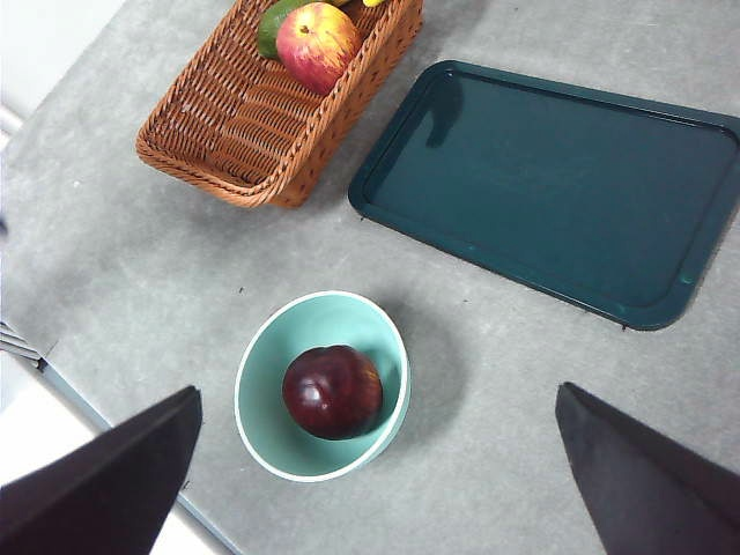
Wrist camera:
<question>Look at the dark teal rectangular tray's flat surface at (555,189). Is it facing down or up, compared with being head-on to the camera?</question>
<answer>Up.</answer>
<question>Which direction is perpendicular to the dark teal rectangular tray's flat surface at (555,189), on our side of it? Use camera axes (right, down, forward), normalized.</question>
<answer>[-0.38, -0.40, -0.83]</answer>
